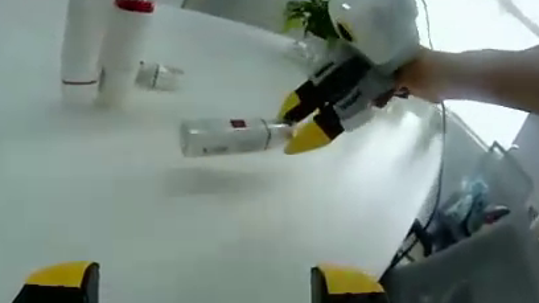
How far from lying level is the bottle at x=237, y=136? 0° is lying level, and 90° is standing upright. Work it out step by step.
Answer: Ends: left x=180, y=140; right x=293, y=132
Axis, right to left (right, down, forward): (-0.85, 0.08, -0.52)
Up: (0.43, -0.77, -0.47)
Result: 10 degrees
